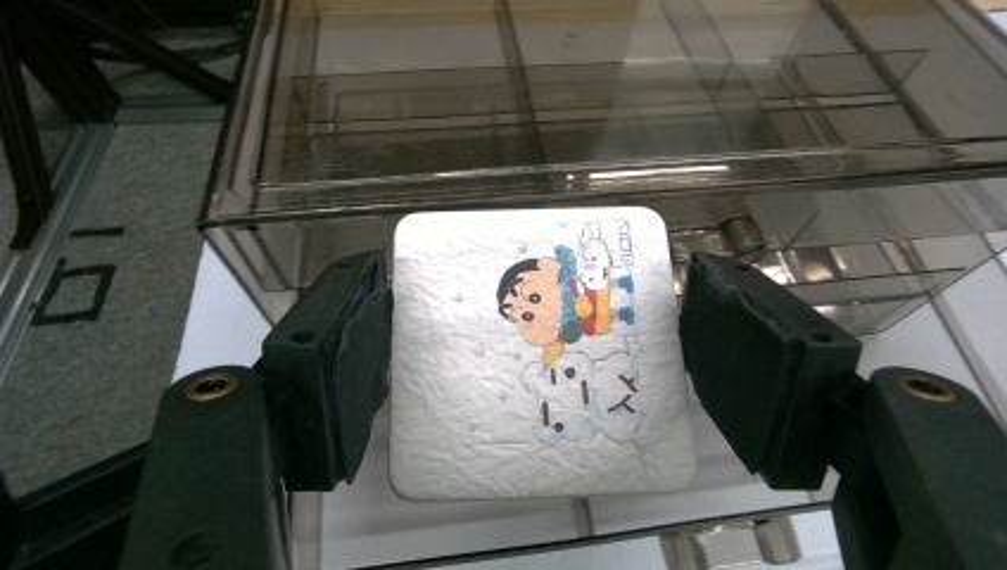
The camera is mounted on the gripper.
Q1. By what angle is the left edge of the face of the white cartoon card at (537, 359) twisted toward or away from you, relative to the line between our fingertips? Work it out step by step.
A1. Normal (right, down, forward): (0.03, -0.21, -0.98)
Line between the fingertips: (1.00, 0.00, 0.00)
Result: 1° toward

